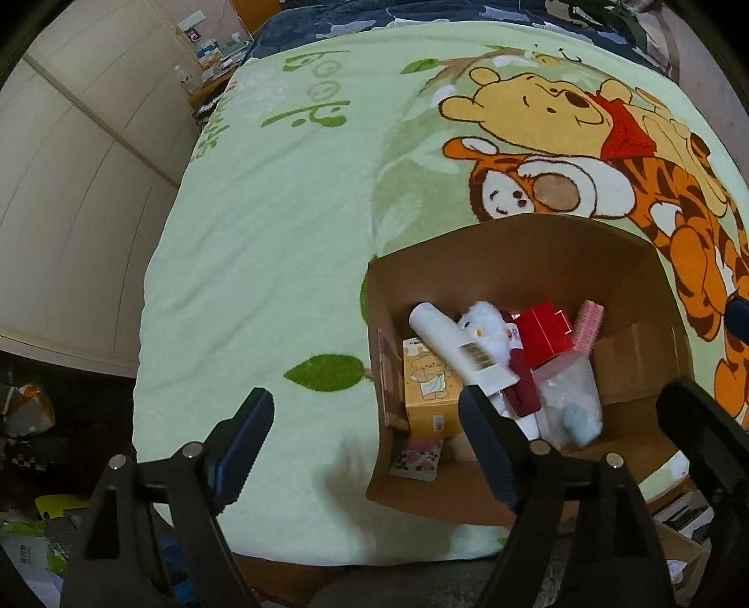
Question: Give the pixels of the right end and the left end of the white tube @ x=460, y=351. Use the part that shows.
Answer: x=506, y=394 and x=414, y=309

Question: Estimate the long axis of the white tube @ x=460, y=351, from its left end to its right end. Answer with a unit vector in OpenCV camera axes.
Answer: (0.48, 0.49, -0.73)

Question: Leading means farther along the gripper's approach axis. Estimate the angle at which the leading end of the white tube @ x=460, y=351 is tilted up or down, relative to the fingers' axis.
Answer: up by 20°

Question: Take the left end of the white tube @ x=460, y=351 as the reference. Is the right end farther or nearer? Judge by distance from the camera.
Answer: nearer

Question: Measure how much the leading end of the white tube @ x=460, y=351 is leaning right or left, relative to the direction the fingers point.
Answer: left by 29°

